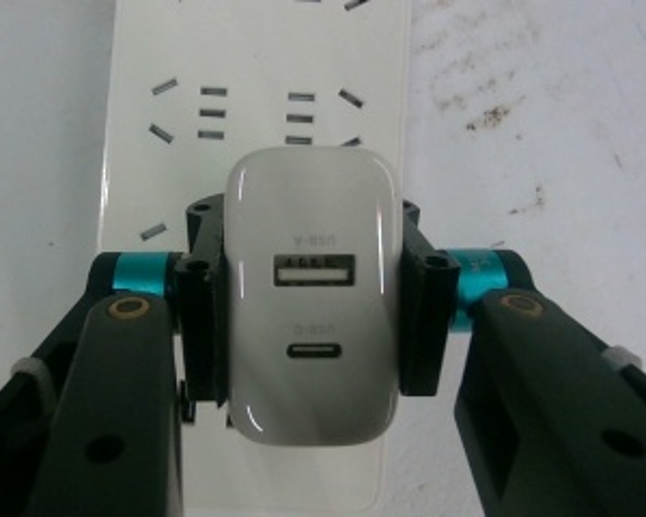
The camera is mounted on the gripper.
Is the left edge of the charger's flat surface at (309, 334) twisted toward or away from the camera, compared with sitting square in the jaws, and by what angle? 0 deg
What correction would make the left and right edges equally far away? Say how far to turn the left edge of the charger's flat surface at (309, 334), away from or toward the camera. Turn it 6 deg away from the camera
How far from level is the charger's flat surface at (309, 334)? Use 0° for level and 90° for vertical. 4 deg
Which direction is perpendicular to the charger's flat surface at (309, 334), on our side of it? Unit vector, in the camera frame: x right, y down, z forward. [0.13, 0.04, -0.99]
